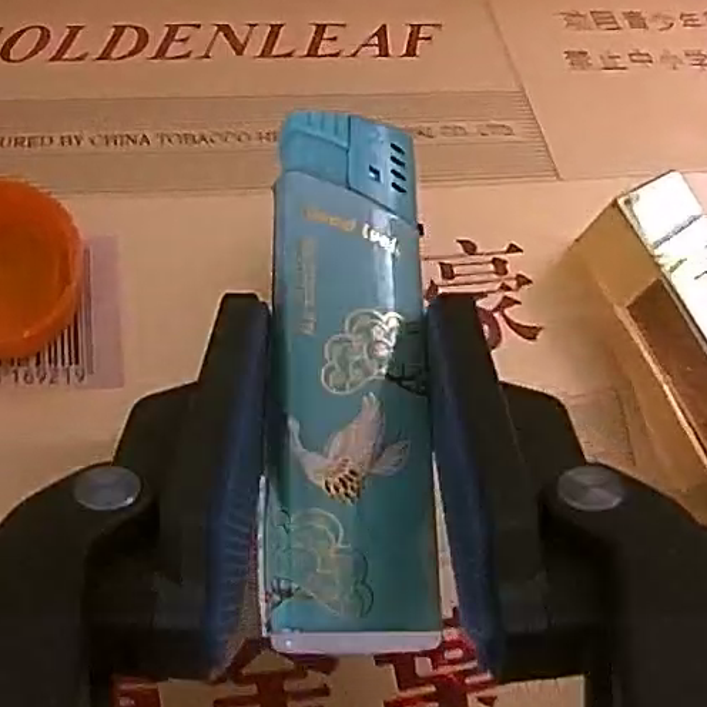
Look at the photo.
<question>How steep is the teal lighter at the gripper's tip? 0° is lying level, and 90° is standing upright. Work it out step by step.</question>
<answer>Ends: upper (x=348, y=111); lower (x=352, y=653)
Axis, lower to upper (right, down, forward): x=-0.01, y=-0.96, z=0.28
Up: x=0.18, y=-0.38, z=-0.91
Result: 6°</answer>
